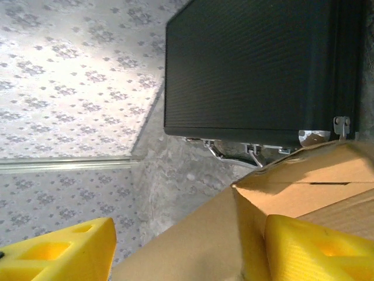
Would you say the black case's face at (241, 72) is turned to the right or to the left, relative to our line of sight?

To the left.

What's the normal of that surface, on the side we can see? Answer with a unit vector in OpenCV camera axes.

x=-0.89, y=0.00, z=-0.46

